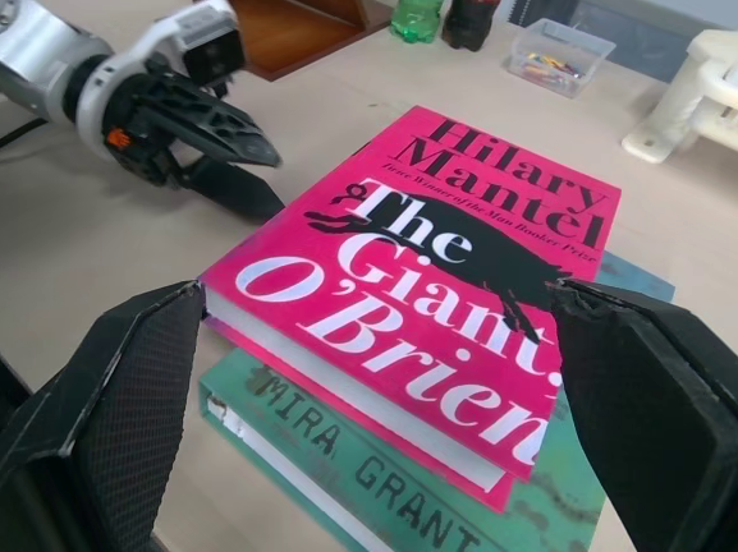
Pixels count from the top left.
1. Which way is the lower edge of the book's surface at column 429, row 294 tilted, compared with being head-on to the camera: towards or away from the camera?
Towards.
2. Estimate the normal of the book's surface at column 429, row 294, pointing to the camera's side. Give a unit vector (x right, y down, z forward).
(0.20, -0.66, -0.72)
